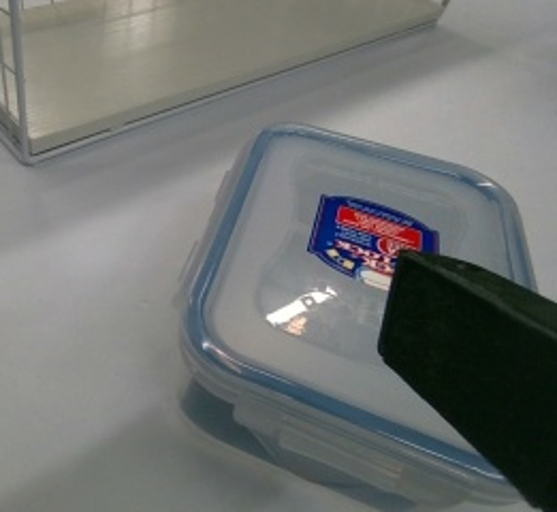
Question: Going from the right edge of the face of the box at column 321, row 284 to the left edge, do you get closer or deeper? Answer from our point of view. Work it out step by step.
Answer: Normal (right, down, forward): x=0.31, y=-0.64, z=-0.70
Result: closer

